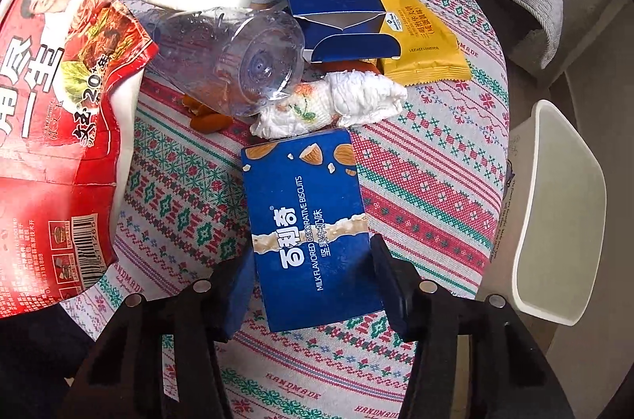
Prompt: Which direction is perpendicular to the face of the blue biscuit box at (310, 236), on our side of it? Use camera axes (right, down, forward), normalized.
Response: x=0.03, y=-0.09, z=-1.00

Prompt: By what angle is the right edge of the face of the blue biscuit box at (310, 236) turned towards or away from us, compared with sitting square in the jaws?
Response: away from us by 2 degrees

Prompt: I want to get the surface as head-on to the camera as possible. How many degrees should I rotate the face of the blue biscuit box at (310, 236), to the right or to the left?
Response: 0 degrees

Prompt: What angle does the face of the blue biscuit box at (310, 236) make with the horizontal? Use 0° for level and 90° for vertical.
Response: 1 degree

